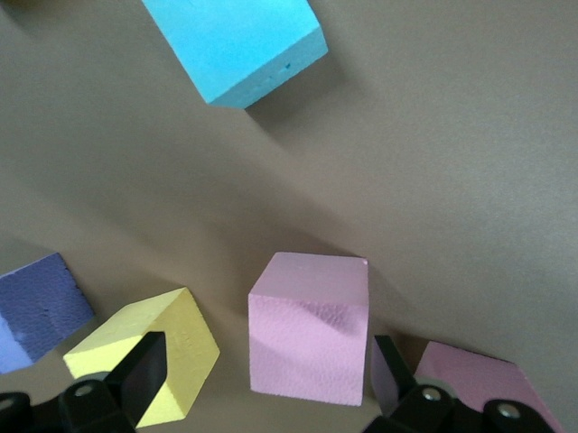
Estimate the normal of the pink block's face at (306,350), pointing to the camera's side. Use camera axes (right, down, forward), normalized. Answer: [-0.18, 0.25, -0.95]
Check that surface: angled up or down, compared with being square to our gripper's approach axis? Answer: Down
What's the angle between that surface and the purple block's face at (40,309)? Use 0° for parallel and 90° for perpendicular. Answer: 90°
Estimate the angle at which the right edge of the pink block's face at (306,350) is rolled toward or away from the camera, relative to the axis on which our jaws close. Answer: Toward the camera by 10°
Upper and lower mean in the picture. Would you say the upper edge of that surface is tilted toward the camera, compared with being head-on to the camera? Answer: Yes
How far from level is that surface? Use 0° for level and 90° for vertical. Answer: 1°
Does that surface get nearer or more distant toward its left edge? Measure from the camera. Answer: More distant
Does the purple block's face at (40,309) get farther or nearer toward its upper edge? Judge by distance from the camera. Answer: Farther
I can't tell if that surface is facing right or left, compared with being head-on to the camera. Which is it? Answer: Right
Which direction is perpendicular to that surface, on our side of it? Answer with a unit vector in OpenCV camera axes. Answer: [0.90, -0.35, -0.26]
